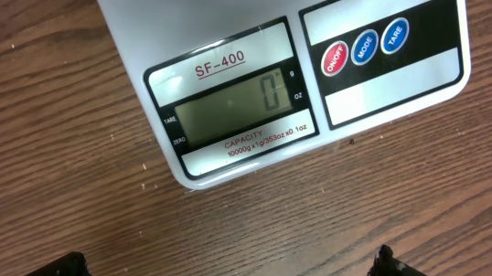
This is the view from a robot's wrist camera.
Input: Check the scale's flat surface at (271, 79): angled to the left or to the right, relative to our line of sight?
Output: right
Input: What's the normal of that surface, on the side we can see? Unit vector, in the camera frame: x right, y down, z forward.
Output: (0.10, 0.20, -0.97)
